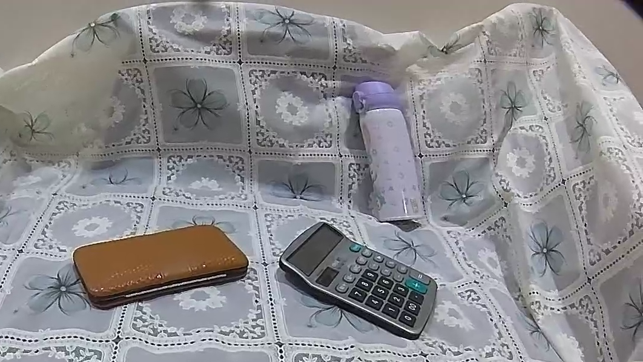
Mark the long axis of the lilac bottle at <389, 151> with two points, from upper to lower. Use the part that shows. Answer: <373, 81> and <400, 222>
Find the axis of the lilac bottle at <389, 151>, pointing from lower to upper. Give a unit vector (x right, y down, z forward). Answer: (-0.13, -0.98, 0.12)
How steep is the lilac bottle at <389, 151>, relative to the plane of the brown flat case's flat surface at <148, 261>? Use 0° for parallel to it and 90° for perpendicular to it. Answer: 54 degrees
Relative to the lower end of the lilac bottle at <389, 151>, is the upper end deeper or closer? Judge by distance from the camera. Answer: Deeper
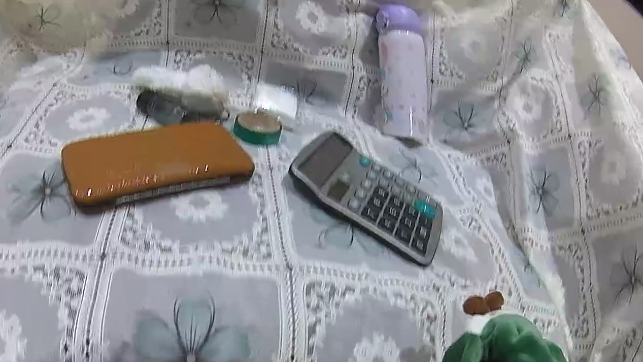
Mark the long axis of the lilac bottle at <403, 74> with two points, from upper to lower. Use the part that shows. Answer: <396, 4> and <405, 145>
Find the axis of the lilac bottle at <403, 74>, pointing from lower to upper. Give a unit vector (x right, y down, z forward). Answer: (0.00, -0.99, -0.13)
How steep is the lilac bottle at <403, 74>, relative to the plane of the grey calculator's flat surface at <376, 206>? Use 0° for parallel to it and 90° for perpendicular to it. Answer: 54 degrees
